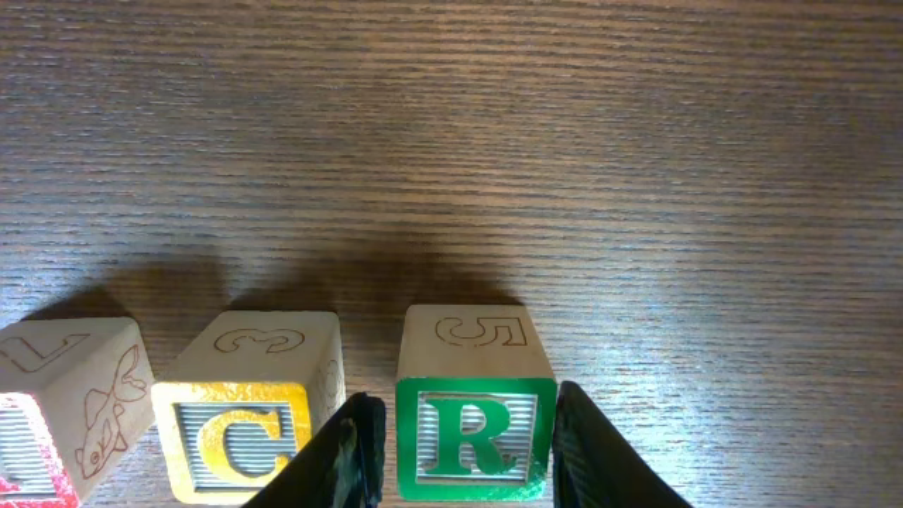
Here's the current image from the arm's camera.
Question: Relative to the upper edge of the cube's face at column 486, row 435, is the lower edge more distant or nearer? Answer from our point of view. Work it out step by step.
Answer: Normal (right, down, forward): [0.00, 0.25, -0.97]
Result: more distant

